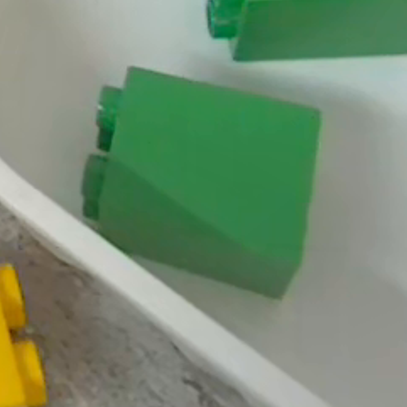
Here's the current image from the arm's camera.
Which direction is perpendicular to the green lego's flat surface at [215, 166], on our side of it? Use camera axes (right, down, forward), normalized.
x=0.07, y=-0.27, z=-0.96

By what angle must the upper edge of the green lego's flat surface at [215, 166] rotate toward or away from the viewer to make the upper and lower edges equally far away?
Turn it 17 degrees toward the viewer

